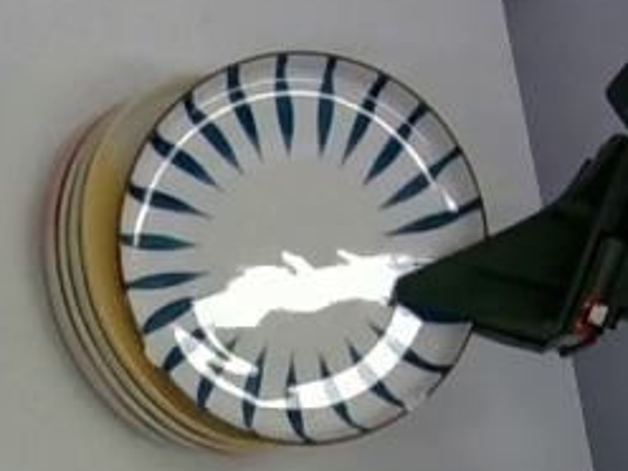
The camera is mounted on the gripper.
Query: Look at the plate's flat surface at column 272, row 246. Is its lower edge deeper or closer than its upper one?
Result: closer
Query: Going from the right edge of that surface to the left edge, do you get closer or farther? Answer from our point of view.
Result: closer
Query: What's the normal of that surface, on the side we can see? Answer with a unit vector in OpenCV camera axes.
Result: [0.60, -0.32, -0.73]
